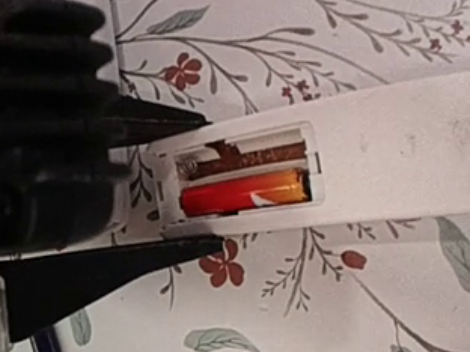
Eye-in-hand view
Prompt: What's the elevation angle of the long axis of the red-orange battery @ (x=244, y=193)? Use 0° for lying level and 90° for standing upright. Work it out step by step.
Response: Ends: left (x=181, y=205); right (x=308, y=183)
Axis, right to left (right, down, forward): [-0.88, 0.19, 0.44]
Up: [-0.40, -0.14, -0.90]
Result: 4°

